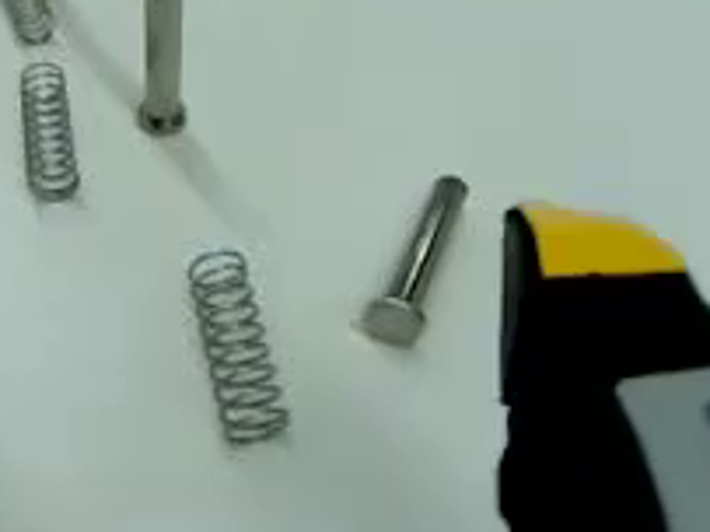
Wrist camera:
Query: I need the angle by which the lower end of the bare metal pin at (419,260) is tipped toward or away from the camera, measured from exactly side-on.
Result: 44° toward
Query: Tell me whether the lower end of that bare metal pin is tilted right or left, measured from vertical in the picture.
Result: left
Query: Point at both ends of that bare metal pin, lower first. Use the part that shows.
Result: (383,342) and (453,176)
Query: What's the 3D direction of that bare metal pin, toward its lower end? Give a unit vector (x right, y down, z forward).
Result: x=-0.33, y=0.67, z=-0.66
